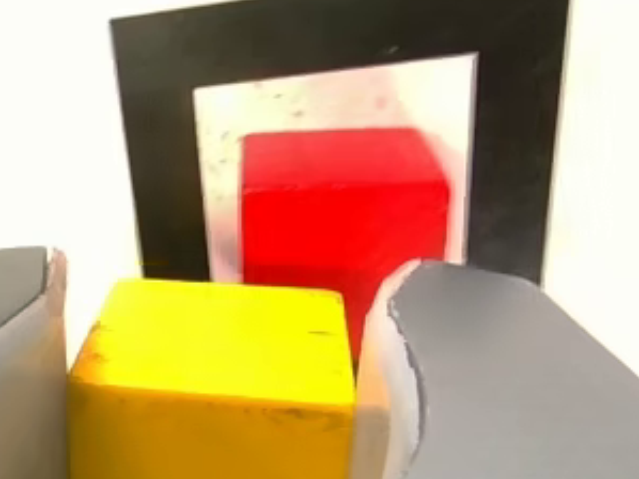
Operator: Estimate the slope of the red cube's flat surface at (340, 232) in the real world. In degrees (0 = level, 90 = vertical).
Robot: 5°
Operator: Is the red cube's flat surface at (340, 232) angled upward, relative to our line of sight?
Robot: nope
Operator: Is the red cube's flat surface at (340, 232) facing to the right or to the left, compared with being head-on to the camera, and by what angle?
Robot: 5° to the right
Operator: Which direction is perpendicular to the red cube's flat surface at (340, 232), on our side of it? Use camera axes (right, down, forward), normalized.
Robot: (0.06, 0.29, -0.95)
